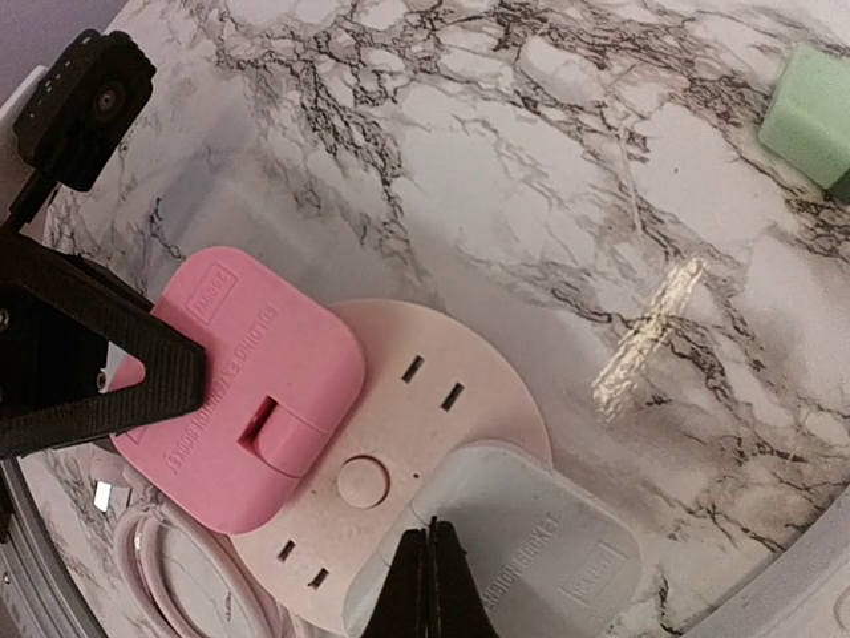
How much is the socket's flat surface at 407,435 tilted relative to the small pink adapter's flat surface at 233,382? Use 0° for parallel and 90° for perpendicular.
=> 14°.
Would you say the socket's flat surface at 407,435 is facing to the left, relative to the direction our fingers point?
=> Yes.
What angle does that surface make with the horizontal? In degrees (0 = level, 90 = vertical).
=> 6°.
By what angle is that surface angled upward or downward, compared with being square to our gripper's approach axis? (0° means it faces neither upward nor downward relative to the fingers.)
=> 35° upward.
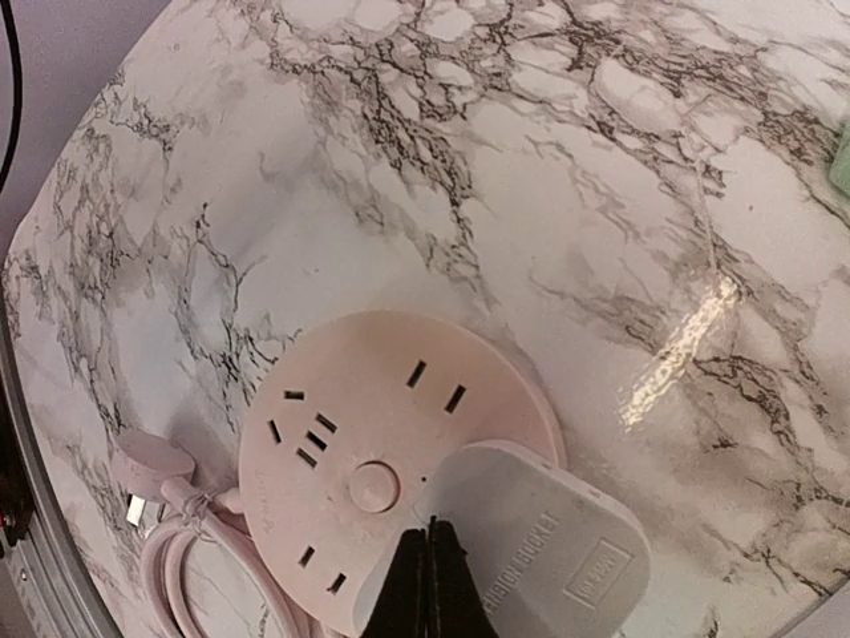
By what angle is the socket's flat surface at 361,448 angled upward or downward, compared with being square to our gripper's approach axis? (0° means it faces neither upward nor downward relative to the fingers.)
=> 39° upward.
